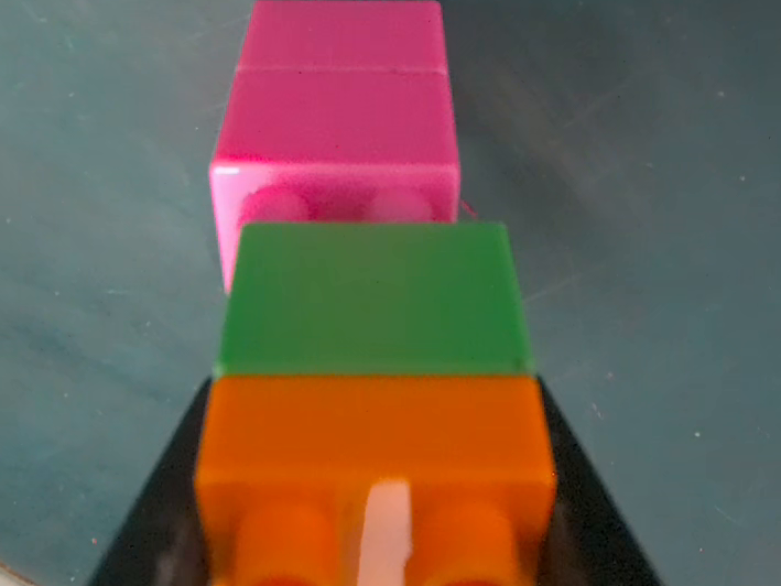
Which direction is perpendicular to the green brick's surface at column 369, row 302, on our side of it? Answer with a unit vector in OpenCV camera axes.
[0.08, -0.55, -0.83]
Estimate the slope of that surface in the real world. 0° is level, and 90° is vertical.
83 degrees
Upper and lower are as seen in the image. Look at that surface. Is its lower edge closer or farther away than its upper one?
closer
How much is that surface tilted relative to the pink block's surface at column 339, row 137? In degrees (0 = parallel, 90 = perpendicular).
2 degrees
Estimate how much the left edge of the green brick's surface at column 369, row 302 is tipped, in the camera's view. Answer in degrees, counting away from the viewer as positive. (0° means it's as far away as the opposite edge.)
-4
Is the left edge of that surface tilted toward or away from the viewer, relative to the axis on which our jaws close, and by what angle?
toward the viewer by 1 degree
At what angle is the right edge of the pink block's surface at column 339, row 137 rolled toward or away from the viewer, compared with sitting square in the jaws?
away from the viewer by 1 degree
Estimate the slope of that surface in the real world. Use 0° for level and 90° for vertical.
86 degrees
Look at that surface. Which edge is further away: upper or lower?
the upper edge
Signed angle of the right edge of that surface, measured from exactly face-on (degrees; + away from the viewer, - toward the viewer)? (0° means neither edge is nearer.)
2
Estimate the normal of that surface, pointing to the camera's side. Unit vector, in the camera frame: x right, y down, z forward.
[0.06, -0.58, -0.81]
